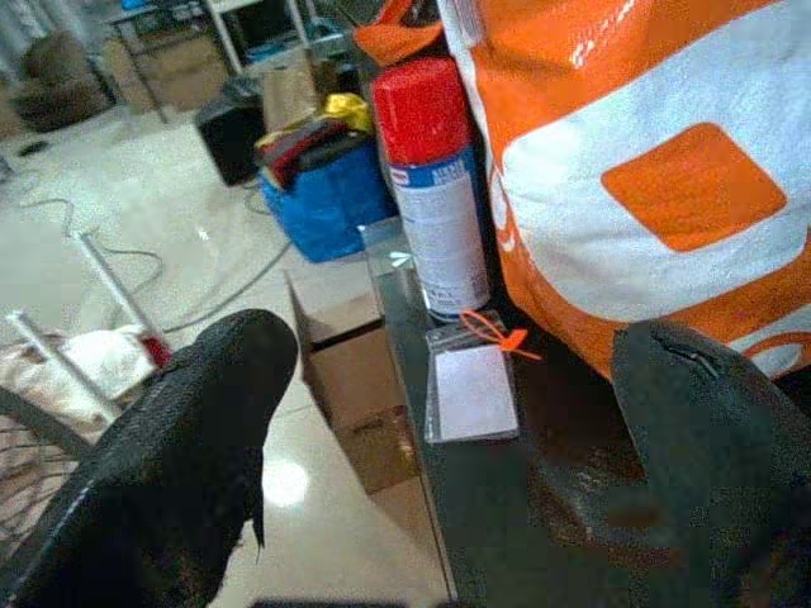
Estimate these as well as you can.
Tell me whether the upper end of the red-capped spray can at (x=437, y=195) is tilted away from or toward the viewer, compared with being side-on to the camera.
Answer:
Toward the viewer
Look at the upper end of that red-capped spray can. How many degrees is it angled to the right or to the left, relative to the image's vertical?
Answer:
11 degrees to the left
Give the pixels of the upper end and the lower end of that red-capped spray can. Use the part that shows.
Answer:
(x=410, y=61) and (x=461, y=317)
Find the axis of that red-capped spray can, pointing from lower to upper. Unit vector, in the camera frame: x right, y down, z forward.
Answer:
(-0.21, -0.75, -0.63)
